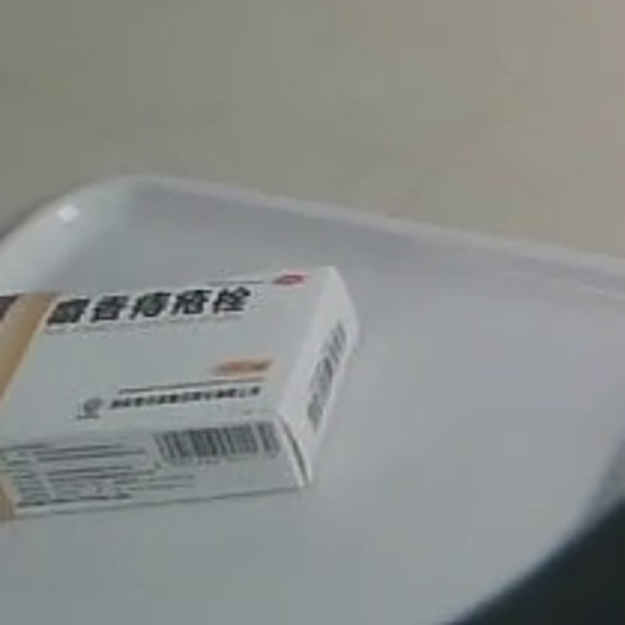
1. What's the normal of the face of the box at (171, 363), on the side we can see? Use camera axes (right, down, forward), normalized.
[-0.24, -0.68, -0.69]
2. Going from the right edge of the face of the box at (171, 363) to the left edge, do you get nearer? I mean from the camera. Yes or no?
No
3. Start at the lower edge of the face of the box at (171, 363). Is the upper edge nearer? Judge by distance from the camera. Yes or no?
No
